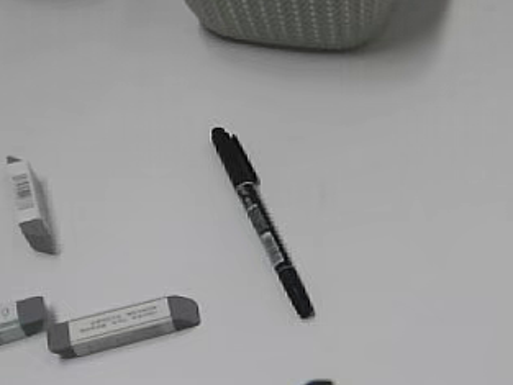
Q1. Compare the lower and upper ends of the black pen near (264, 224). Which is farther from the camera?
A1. Upper.

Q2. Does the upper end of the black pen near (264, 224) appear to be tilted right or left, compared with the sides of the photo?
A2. Left.

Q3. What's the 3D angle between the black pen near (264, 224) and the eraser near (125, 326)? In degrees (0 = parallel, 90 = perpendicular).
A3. 85 degrees.

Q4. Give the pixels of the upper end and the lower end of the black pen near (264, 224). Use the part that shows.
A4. (219, 126) and (306, 318)

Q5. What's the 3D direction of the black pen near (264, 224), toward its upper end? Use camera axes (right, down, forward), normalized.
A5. (-0.29, -0.67, 0.68)

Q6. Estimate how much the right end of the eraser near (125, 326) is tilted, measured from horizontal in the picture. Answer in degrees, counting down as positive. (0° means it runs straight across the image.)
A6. -15

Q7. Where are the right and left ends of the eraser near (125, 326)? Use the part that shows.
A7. (197, 307) and (48, 347)

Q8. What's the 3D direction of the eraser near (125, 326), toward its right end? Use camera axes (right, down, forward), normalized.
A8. (0.97, -0.25, 0.04)

